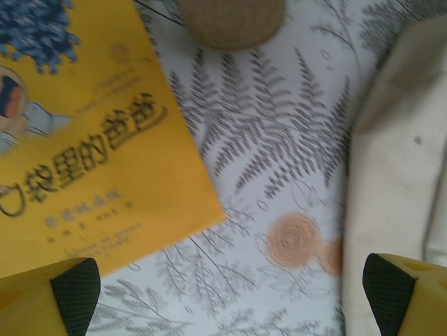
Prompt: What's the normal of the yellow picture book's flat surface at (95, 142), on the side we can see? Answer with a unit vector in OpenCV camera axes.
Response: (0.20, 0.12, -0.97)

